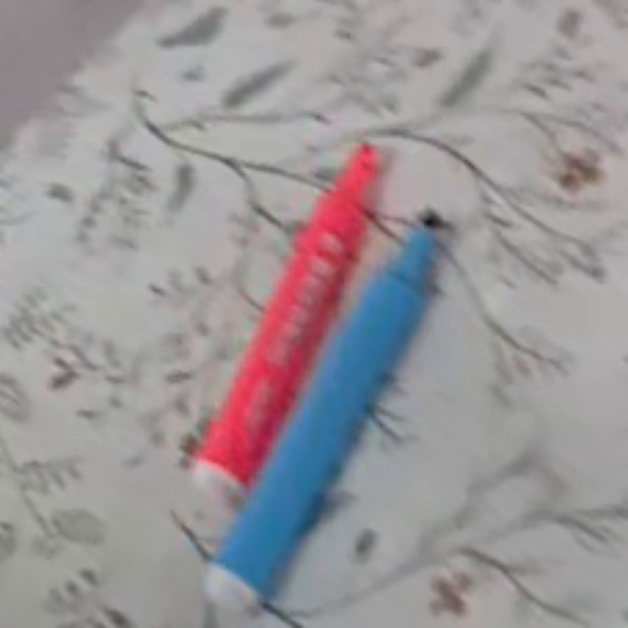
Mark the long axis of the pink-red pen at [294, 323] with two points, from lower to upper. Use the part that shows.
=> [213, 497] and [375, 148]
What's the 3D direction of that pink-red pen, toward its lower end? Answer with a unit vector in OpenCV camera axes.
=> [-0.37, 0.76, -0.53]
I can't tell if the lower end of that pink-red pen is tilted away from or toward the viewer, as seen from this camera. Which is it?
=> Toward
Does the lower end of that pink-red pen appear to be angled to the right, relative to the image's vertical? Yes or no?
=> No
